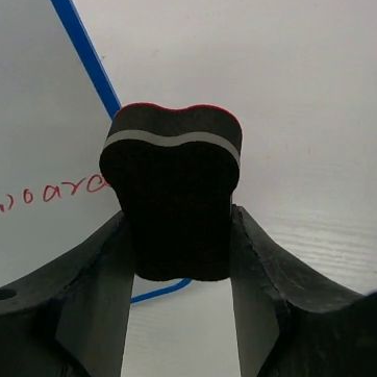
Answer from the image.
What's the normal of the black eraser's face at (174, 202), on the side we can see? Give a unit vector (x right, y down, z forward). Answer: x=-0.06, y=0.70, z=-0.71
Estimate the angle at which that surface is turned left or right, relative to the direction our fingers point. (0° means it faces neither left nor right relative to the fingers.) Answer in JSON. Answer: {"direction": "left", "degrees": 2}
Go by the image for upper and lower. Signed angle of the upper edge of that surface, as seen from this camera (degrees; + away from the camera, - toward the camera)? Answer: -47
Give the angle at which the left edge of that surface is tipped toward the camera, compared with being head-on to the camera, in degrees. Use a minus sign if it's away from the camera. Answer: -7
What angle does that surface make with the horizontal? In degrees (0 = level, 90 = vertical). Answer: 56°.
